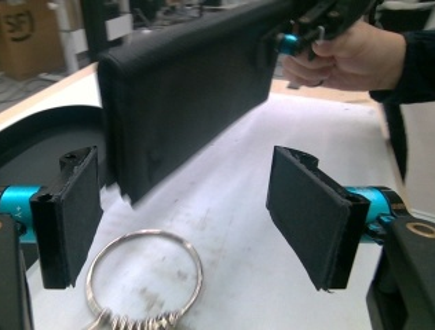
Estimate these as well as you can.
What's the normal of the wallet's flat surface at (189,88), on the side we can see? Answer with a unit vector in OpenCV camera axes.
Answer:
x=0.82, y=0.39, z=-0.43
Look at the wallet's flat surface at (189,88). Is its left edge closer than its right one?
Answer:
Yes
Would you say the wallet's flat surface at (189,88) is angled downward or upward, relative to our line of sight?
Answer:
Down
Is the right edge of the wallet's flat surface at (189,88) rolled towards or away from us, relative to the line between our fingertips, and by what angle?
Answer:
46 degrees away
